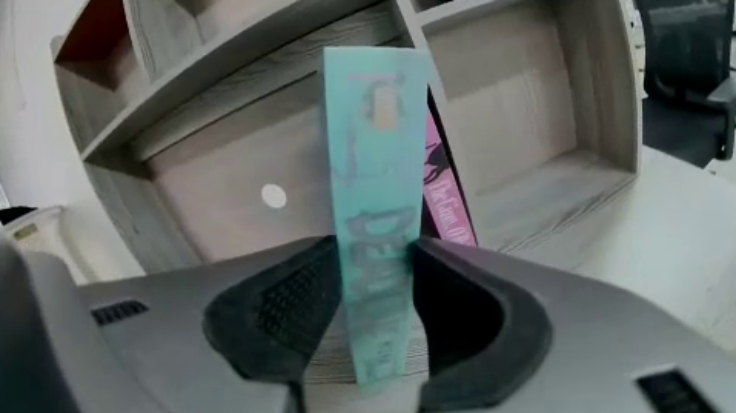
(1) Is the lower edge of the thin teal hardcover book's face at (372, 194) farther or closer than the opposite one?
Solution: farther
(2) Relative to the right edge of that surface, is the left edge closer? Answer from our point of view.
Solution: yes
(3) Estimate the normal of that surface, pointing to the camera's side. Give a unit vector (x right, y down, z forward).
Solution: x=0.14, y=0.52, z=-0.84
